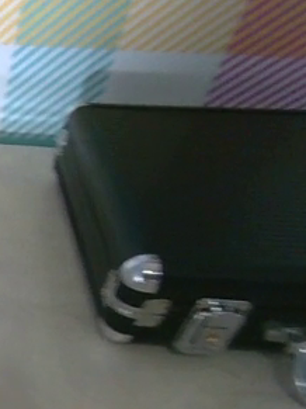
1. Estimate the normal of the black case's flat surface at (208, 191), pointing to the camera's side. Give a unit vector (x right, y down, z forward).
[0.29, -0.81, -0.52]
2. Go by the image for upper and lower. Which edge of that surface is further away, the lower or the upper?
upper
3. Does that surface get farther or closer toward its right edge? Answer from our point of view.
farther
